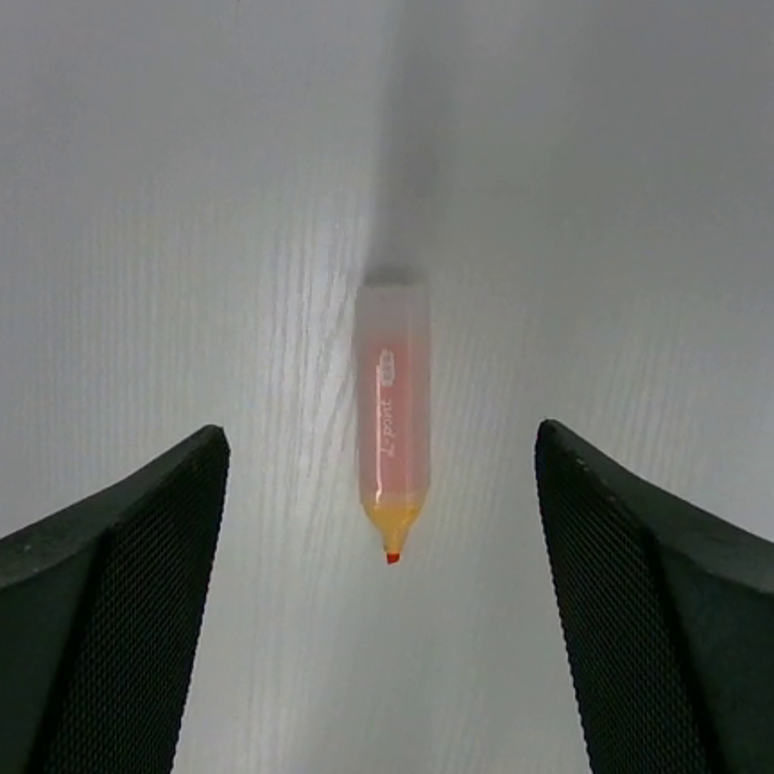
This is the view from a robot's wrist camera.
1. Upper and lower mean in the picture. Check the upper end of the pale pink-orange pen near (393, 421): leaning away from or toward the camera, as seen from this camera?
toward
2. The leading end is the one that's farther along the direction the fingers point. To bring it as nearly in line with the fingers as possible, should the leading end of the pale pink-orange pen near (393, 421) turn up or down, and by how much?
turn it 47 deg down
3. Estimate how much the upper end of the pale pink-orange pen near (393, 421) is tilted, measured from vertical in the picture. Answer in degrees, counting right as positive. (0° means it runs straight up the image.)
0
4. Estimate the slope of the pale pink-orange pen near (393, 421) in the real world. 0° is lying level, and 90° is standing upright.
6 deg
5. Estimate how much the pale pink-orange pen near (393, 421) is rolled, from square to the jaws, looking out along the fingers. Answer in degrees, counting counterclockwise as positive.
0
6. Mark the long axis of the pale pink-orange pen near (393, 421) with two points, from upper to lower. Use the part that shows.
(392, 283) and (394, 563)
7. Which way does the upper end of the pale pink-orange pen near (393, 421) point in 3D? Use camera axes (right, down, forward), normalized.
x=-0.01, y=-0.98, z=-0.19
